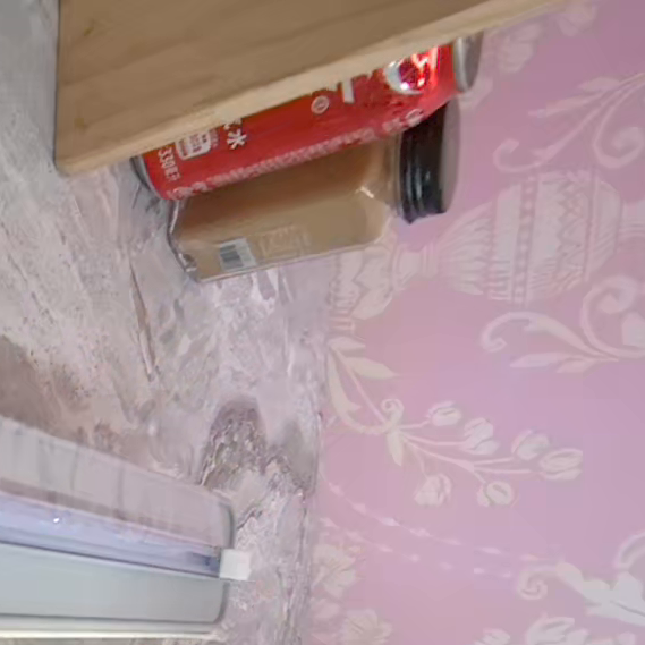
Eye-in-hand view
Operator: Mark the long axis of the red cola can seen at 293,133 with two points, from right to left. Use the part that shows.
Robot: 479,69 and 140,186
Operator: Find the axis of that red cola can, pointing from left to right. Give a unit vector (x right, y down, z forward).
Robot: x=0.97, y=-0.08, z=-0.25
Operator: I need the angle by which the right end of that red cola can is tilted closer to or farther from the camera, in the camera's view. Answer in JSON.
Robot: {"direction": "closer", "degrees": 16}
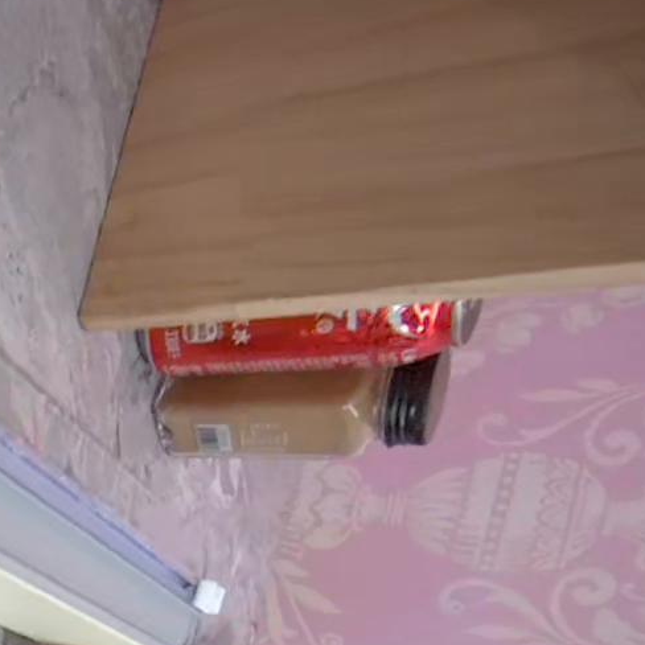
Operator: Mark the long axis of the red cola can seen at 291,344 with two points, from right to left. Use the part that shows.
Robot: 475,331 and 136,356
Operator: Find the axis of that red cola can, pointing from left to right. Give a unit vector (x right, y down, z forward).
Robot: x=0.97, y=0.02, z=-0.23
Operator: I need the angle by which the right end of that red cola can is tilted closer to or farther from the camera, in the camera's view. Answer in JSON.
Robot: {"direction": "closer", "degrees": 15}
